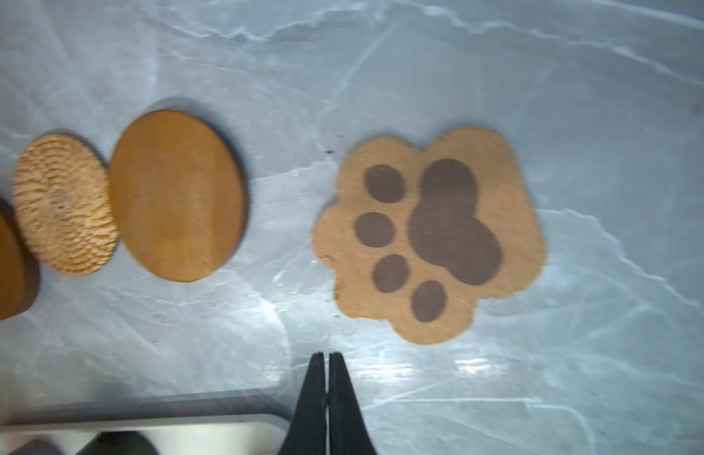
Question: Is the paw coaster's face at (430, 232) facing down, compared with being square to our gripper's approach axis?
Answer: No.

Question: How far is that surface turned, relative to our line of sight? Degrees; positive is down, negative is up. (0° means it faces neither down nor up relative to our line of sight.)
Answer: 11

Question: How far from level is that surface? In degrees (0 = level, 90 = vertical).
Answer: 2 deg.

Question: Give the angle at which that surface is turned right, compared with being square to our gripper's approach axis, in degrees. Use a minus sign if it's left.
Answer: -11

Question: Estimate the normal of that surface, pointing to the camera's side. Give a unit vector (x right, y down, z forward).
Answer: x=-0.11, y=0.18, z=-0.98

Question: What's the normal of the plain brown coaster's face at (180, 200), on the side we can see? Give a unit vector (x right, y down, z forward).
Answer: x=-0.14, y=0.17, z=-0.98

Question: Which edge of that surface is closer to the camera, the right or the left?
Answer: Right.

